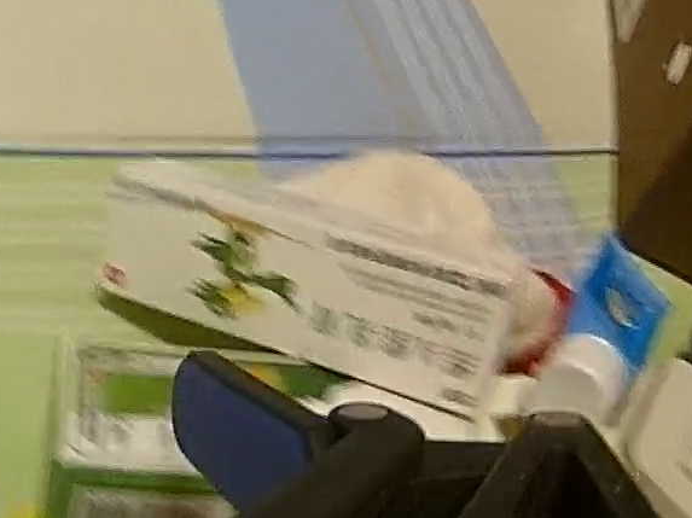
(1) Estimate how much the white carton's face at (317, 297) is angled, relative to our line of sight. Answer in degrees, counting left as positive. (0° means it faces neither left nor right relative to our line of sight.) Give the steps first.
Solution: Normal (right, down, forward): [-0.28, 0.20, -0.94]
Result: 18
